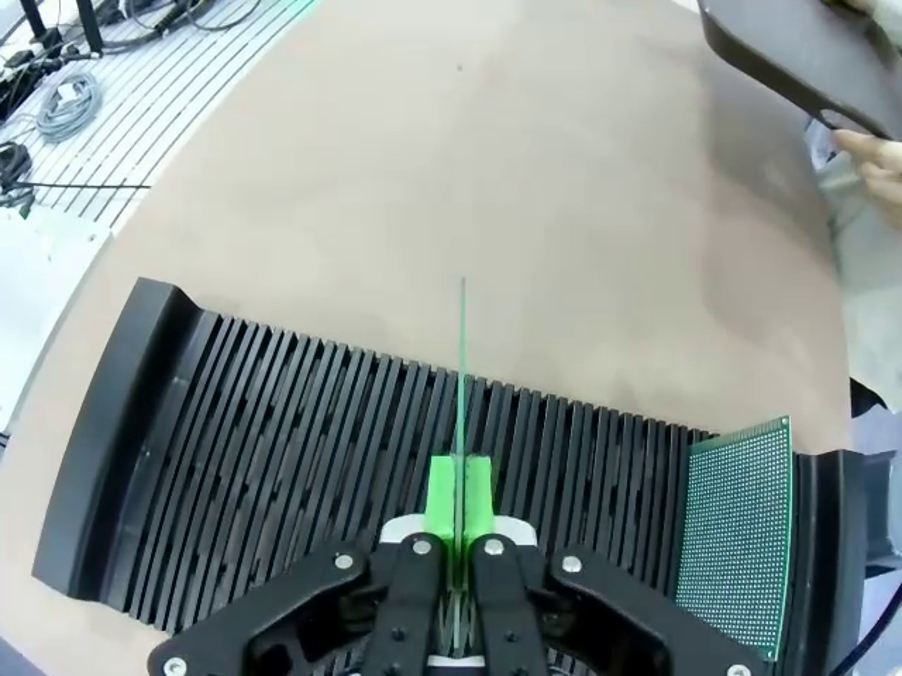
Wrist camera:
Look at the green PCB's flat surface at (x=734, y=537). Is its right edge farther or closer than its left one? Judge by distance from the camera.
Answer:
closer
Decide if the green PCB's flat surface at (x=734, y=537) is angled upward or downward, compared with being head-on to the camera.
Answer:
upward
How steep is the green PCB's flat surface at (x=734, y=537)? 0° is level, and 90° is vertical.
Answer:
77°
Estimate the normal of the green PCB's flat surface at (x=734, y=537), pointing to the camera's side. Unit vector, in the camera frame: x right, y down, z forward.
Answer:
[-0.92, -0.33, -0.21]
